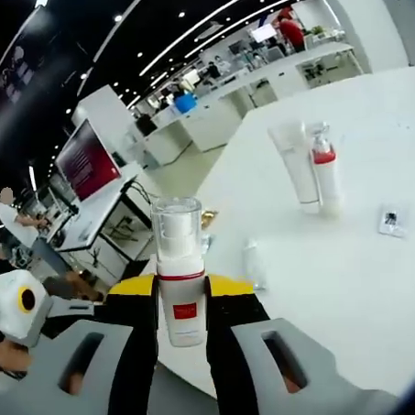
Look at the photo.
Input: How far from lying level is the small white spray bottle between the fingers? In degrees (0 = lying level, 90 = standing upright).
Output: 54°
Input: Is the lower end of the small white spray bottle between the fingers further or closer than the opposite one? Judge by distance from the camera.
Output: further
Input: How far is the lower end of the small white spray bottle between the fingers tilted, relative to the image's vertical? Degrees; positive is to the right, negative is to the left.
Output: 5
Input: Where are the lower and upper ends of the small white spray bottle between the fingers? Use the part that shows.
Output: (x=187, y=346) and (x=174, y=197)
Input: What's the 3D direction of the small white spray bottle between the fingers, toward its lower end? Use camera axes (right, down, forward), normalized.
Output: [0.05, 0.97, 0.24]
